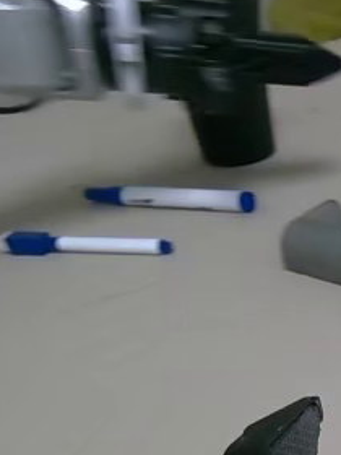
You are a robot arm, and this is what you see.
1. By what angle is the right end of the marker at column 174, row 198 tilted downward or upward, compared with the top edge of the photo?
downward by 3 degrees
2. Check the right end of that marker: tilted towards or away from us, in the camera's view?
towards us
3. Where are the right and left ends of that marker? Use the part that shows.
column 255, row 201 and column 85, row 194
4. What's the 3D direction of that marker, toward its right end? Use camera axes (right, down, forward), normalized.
x=0.86, y=0.01, z=-0.50
